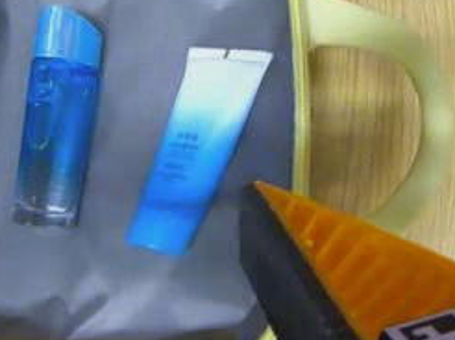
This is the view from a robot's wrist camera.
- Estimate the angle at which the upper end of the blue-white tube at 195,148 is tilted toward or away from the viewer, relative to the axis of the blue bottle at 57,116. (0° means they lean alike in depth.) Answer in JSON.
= {"direction": "away", "degrees": 6}
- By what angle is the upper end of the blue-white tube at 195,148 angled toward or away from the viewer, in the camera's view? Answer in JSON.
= {"direction": "away", "degrees": 8}
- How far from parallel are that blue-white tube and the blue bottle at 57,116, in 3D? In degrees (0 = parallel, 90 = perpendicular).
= 14°.
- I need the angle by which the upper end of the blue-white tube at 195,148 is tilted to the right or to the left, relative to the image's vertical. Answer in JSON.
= {"direction": "right", "degrees": 20}
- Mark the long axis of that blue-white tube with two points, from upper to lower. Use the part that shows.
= 230,43 and 156,251
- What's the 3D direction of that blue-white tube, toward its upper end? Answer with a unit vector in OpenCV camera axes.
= [0.27, -0.96, 0.11]
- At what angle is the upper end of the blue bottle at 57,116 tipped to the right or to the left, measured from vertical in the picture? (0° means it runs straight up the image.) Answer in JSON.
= {"direction": "right", "degrees": 7}
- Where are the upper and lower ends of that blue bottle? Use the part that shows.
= 72,7 and 43,225
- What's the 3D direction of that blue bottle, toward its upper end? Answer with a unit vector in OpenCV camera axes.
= [0.06, -1.00, 0.00]
